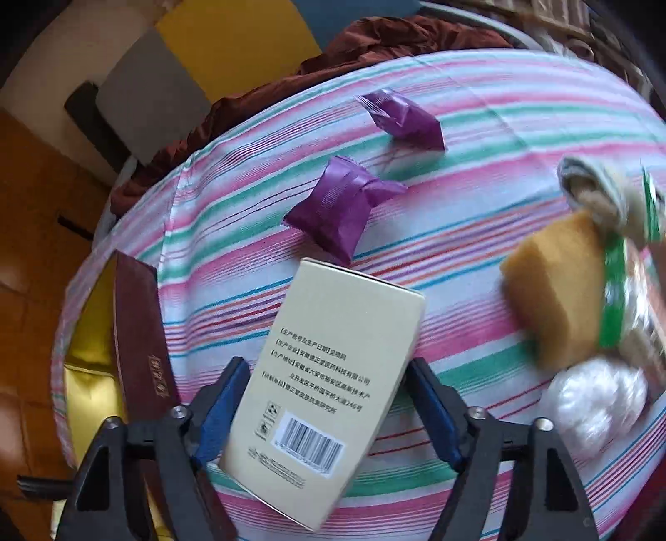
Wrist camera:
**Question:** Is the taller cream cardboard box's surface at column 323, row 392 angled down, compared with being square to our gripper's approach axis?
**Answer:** Nope.

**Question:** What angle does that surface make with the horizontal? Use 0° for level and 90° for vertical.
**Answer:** 4°.

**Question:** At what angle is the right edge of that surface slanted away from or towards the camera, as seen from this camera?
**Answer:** 18° towards.

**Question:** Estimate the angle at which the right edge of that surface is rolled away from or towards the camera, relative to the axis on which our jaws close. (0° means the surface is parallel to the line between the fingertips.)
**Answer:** 18° towards.

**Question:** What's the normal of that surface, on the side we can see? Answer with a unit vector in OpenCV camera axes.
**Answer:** [-0.28, -0.44, -0.85]

